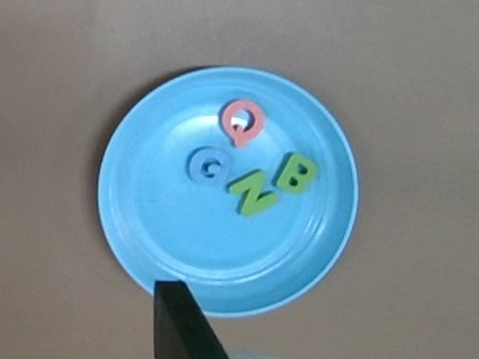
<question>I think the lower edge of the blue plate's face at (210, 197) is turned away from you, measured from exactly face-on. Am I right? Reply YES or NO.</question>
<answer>YES</answer>
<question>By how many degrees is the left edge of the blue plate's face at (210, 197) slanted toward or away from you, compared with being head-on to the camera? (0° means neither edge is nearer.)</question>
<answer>toward by 13 deg</answer>
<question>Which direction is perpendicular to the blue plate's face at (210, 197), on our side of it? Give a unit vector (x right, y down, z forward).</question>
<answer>x=0.25, y=0.24, z=-0.94</answer>
